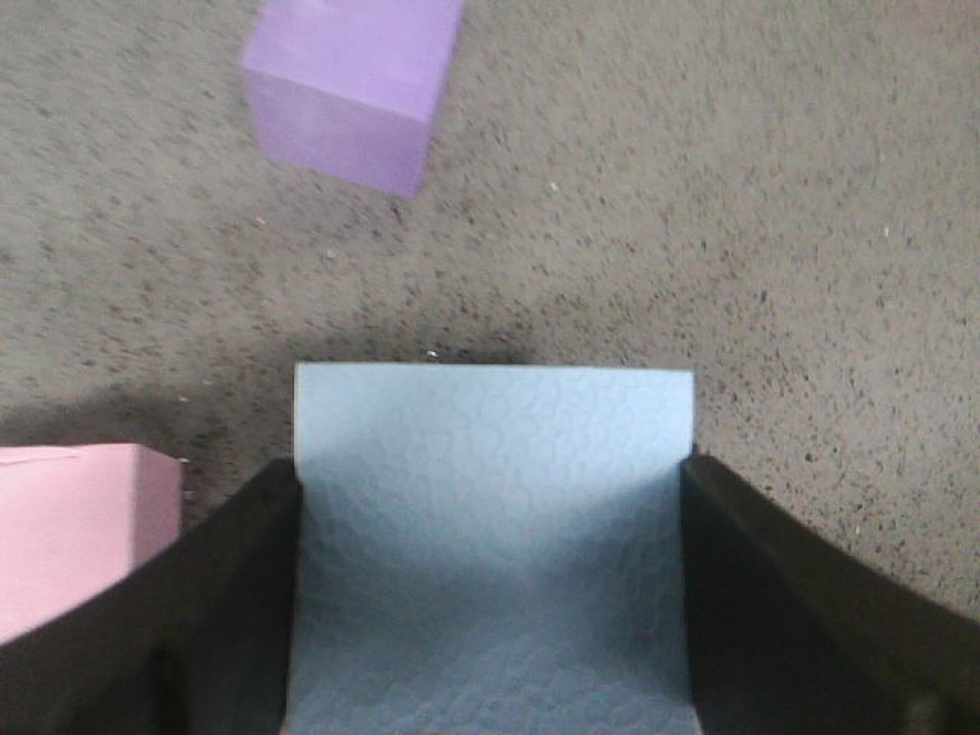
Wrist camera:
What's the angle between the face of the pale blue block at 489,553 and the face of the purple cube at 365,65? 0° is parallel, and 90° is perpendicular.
8°
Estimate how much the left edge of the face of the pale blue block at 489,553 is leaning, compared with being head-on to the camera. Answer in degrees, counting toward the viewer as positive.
4
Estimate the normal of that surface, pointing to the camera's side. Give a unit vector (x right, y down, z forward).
x=0.08, y=-0.10, z=-0.99
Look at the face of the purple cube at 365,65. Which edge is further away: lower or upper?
upper
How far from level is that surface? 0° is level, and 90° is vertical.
0°
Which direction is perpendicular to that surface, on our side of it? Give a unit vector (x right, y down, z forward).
x=0.17, y=-0.21, z=-0.96
